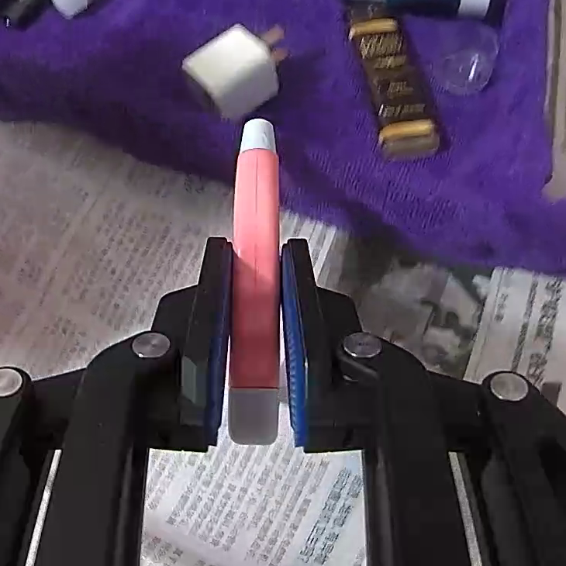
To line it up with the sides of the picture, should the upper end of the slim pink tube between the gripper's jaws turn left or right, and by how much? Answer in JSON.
{"turn": "none", "degrees": 0}
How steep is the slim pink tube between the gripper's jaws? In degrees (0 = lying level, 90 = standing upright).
2 degrees
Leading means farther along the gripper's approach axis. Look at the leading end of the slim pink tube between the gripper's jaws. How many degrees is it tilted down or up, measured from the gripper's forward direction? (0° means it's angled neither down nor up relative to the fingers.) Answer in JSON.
{"direction": "up", "degrees": 38}
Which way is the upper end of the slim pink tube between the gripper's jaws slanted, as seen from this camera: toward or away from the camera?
away
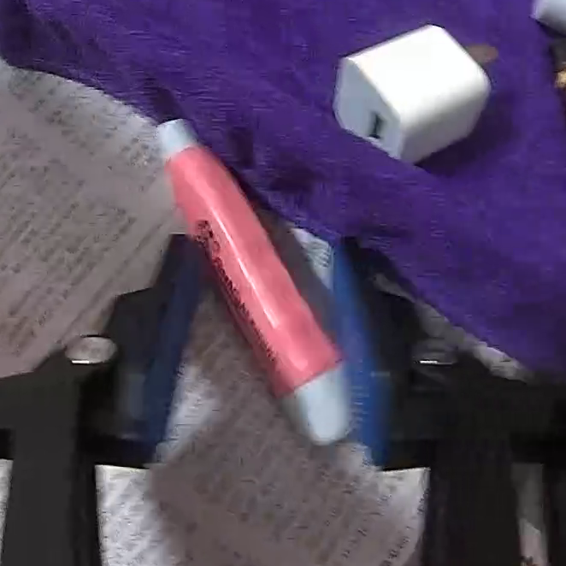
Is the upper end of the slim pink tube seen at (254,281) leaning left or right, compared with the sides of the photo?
left
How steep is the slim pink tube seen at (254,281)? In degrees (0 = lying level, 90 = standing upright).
2 degrees
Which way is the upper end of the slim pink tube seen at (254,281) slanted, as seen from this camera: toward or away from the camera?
away
